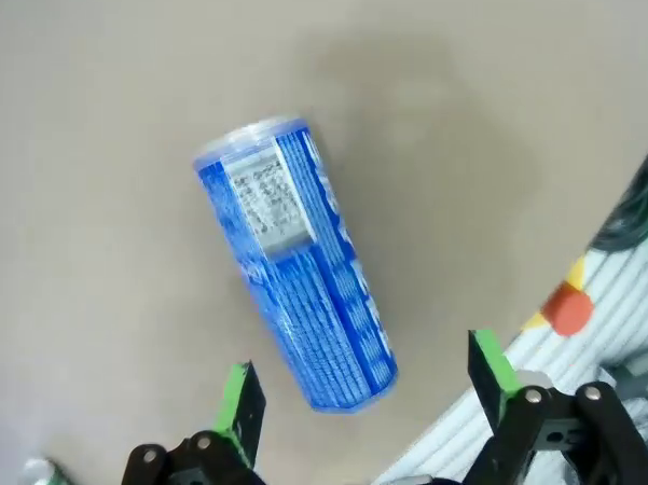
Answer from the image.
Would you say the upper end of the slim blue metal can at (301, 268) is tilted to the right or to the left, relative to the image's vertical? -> left
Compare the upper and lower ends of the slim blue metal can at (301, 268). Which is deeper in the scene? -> lower
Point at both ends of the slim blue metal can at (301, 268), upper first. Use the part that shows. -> (246, 125) and (362, 408)
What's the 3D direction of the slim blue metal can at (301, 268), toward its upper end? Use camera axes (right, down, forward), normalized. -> (-0.34, -0.90, -0.27)
